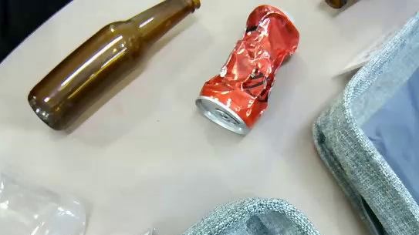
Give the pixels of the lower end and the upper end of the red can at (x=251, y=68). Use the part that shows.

(x=220, y=124) and (x=283, y=12)

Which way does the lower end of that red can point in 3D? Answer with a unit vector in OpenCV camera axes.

(-0.47, 0.81, -0.36)

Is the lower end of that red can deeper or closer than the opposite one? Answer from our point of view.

closer

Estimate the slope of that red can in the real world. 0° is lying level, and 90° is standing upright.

4 deg

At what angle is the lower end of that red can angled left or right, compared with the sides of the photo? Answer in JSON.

{"direction": "left", "degrees": 29}

